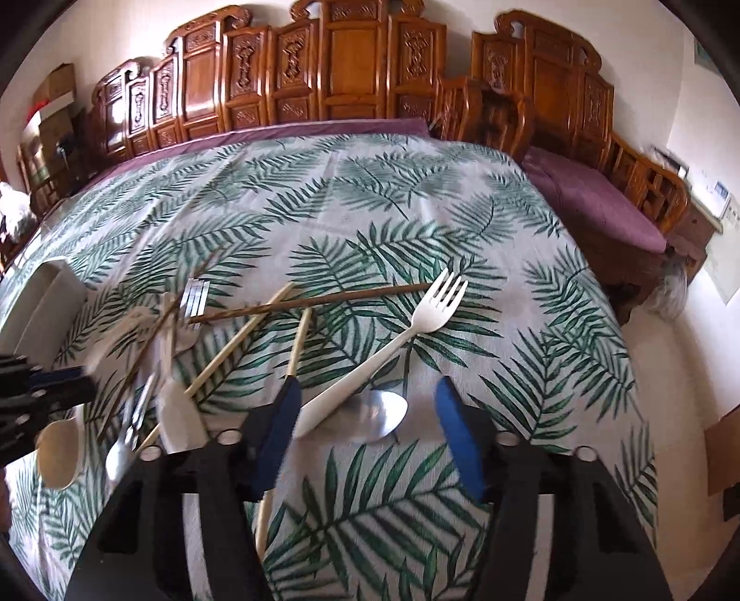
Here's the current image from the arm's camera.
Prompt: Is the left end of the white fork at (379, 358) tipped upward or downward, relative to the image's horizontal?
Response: Down.

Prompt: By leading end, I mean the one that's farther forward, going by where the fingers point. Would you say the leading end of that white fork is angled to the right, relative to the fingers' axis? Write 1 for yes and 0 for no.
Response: 1

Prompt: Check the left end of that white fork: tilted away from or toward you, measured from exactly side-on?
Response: Toward.

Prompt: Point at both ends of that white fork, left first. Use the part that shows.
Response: (289, 430) and (467, 281)

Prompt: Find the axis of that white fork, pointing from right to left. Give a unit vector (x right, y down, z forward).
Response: x=-0.72, y=0.50, z=-0.48

